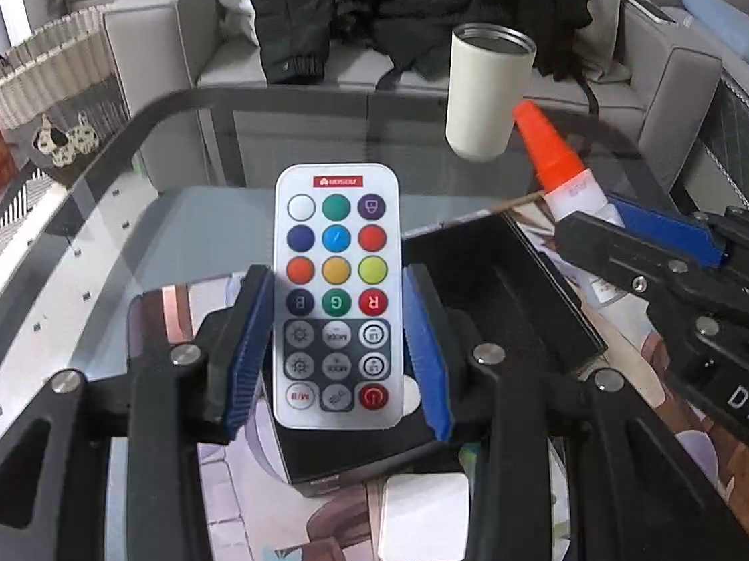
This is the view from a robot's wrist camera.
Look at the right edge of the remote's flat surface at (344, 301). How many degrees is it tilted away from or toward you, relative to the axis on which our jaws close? toward by 2°
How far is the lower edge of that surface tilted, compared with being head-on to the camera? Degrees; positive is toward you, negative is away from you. 1
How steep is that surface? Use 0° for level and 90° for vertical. 33°
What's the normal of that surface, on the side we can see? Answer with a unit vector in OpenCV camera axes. (0.06, -0.07, -1.00)
